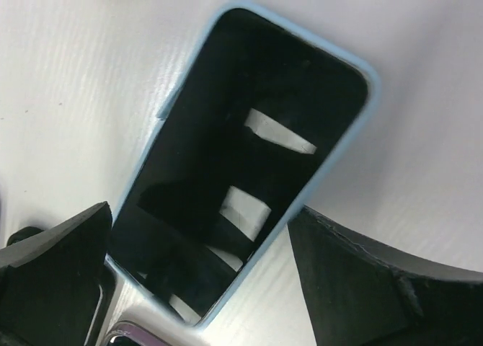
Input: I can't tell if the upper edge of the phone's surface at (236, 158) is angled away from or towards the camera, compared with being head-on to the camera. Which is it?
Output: towards
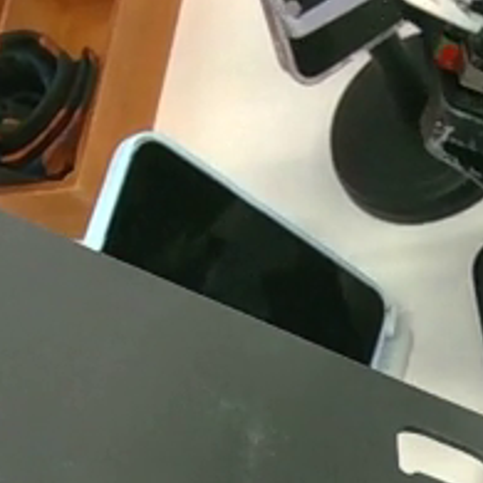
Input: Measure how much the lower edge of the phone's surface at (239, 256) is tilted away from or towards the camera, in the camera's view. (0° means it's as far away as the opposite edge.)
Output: 10° towards
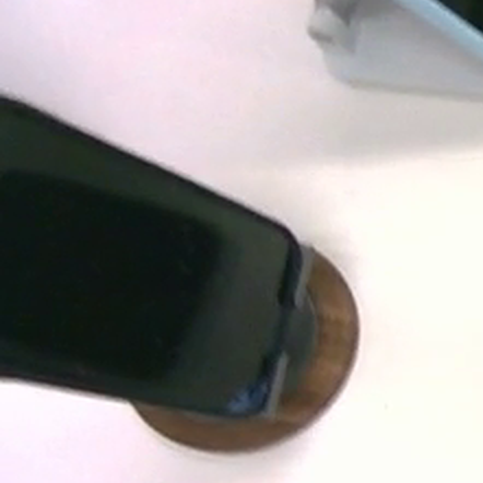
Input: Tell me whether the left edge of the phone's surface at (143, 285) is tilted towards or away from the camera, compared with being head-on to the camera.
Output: towards
